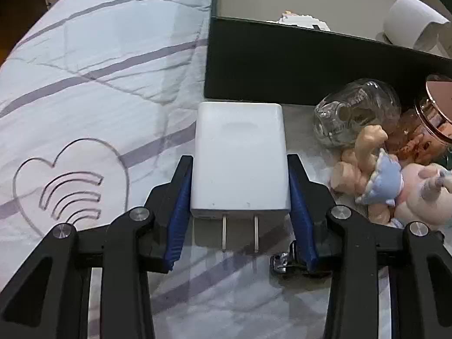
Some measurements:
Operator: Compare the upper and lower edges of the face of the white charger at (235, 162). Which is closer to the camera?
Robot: Lower.
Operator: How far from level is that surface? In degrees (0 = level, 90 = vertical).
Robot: 7°.
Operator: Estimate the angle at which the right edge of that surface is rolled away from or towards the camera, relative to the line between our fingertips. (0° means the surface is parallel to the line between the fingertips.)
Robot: 1° away.
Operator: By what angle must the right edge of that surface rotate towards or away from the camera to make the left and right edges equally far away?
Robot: Turn it 2° towards the camera.
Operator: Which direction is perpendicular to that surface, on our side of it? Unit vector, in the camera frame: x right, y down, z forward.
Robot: [0.00, -0.39, -0.92]
